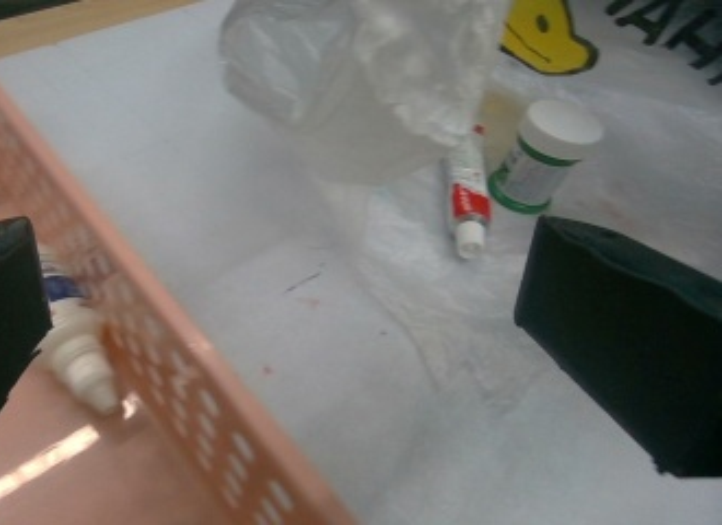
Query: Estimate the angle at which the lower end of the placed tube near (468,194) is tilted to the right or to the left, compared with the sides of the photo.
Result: to the right by 1°
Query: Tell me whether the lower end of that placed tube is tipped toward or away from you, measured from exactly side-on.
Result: toward me
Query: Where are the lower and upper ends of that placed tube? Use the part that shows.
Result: (469,259) and (466,127)
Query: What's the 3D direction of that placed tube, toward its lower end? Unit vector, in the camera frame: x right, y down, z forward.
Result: (-0.13, 0.71, -0.69)
